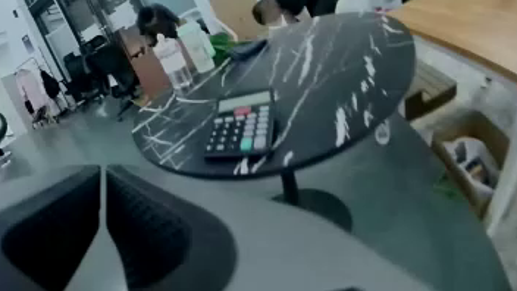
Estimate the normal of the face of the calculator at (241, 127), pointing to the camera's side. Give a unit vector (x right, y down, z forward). (-0.29, -0.62, -0.73)
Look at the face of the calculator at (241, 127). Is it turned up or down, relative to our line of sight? Up
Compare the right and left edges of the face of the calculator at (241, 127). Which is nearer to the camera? The right edge
